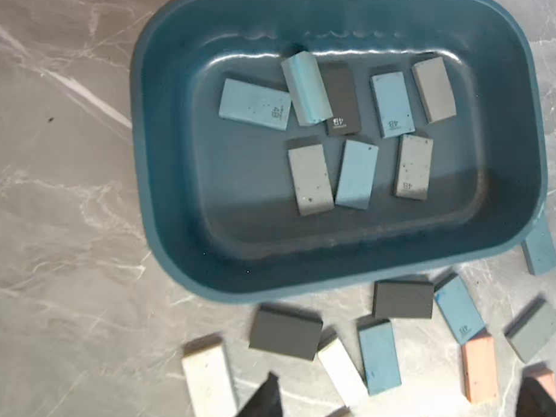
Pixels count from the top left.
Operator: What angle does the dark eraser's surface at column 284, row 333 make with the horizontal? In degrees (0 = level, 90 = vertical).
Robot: 1 deg
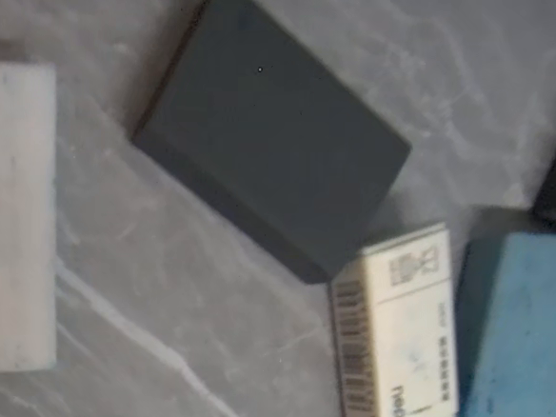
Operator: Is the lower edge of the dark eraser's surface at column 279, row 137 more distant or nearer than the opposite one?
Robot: nearer
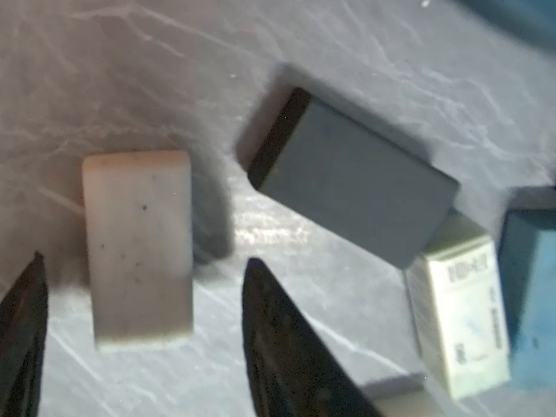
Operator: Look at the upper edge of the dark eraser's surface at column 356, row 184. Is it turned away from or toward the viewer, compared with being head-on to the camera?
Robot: toward the viewer
